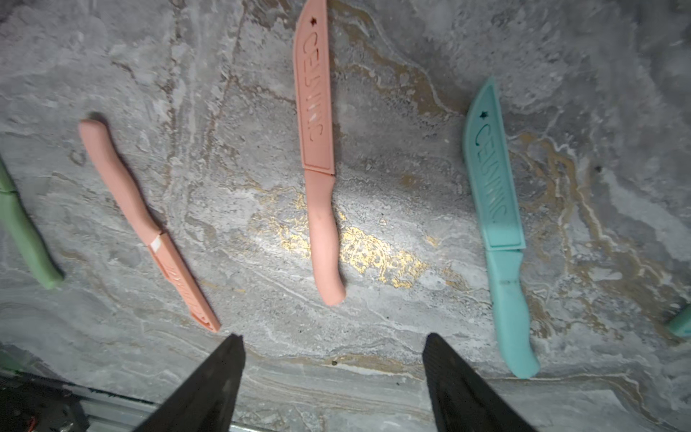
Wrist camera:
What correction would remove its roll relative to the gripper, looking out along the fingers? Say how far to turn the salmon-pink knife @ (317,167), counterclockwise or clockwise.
Turn it 3° clockwise.
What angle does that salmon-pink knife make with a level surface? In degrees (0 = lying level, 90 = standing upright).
2°.
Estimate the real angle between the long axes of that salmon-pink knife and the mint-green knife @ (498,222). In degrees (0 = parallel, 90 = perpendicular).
15°.
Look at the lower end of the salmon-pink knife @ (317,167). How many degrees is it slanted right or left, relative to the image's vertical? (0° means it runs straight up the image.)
4° right.
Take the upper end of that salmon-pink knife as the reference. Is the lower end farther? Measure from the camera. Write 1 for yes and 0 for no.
1
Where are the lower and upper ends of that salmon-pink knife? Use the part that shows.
(326,305) and (306,0)
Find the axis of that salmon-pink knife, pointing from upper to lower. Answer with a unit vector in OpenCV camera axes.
[0.04, 0.95, 0.30]
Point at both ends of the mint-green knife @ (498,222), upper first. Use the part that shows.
(477,83) and (521,378)
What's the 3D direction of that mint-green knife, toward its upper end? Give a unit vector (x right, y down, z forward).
[-0.28, -0.93, -0.24]
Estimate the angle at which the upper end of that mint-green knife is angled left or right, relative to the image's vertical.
9° left.
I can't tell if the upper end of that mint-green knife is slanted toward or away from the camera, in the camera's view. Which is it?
Toward.
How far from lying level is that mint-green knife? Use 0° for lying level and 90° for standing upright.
3°.
